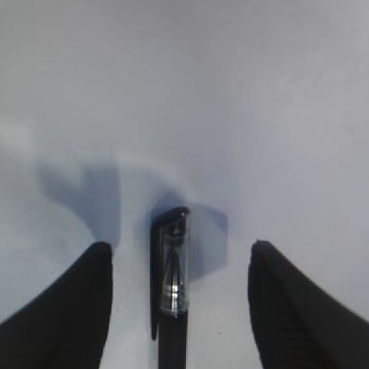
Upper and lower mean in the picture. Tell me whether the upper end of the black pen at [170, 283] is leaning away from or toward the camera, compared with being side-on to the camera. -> toward
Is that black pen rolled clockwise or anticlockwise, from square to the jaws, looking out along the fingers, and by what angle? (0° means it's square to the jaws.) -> 1 degree anticlockwise
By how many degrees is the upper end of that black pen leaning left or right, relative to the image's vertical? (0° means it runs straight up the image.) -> 1 degree left
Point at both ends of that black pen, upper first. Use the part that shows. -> [169, 207] and [171, 368]
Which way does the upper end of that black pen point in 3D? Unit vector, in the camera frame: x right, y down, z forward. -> x=0.00, y=-0.96, z=-0.28
